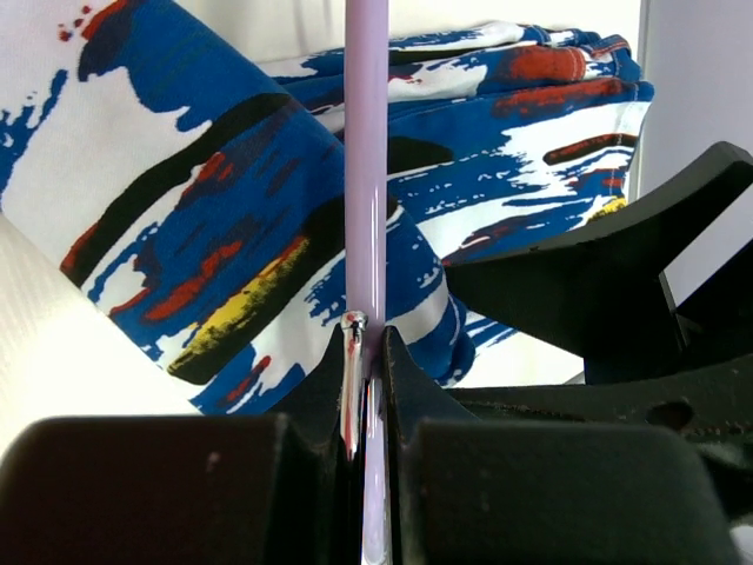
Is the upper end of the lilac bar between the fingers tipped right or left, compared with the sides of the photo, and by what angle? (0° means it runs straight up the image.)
0°
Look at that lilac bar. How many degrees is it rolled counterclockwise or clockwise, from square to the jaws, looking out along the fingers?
0°
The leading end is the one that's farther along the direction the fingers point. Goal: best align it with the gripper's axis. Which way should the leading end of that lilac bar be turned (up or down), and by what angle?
turn it 48° down
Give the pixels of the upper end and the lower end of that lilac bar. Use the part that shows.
(365, 0) and (367, 361)
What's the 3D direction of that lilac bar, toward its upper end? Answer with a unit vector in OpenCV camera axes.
(0.00, -0.99, -0.14)
